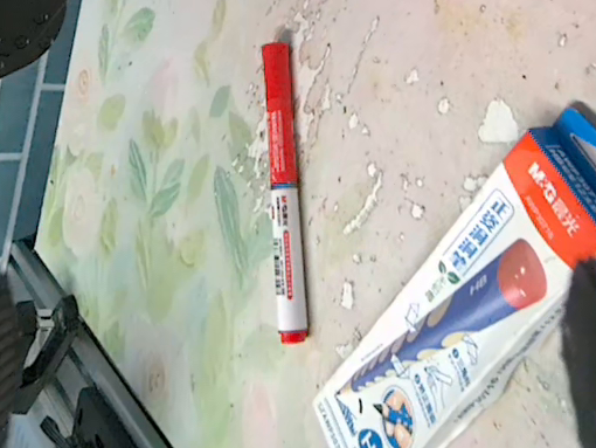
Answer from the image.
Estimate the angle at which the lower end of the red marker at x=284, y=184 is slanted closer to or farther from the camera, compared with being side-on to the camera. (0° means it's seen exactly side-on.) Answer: Closer to the camera by 4 degrees
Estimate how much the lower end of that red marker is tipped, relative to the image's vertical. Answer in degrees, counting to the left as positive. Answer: -3
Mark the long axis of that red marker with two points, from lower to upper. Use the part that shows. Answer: x=294, y=343 and x=275, y=43
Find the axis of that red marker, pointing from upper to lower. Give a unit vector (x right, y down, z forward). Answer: x=0.07, y=1.00, z=-0.02
